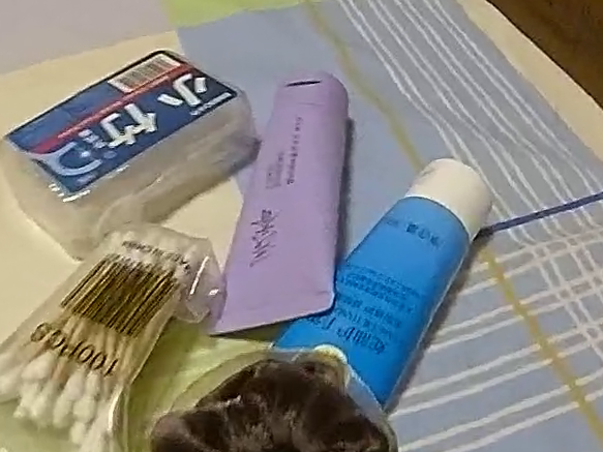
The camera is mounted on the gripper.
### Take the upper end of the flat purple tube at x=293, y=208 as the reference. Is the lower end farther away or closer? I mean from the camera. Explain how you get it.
Ends: lower x=267, y=344; upper x=319, y=73
Axis, upper to lower (right, down, forward): x=-0.14, y=0.80, z=-0.58
Result: Closer

